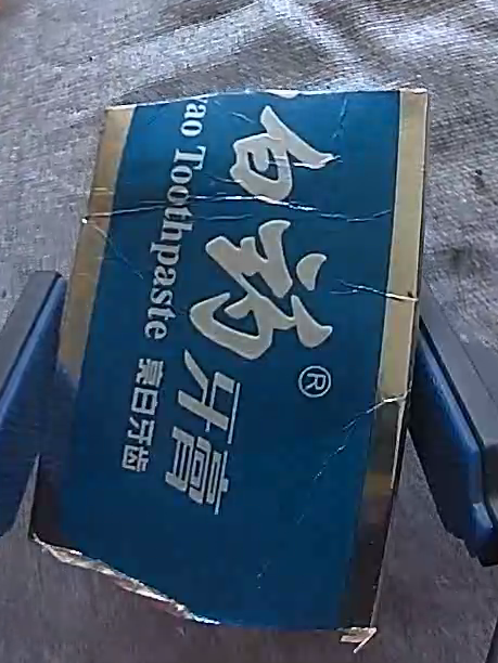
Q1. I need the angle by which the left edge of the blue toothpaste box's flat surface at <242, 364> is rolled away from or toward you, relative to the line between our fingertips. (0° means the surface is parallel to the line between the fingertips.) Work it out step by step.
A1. Normal (right, down, forward): x=-0.15, y=-0.09, z=-0.98
Line between the fingertips: x=1.00, y=-0.01, z=0.05
Result: Away by 12°.

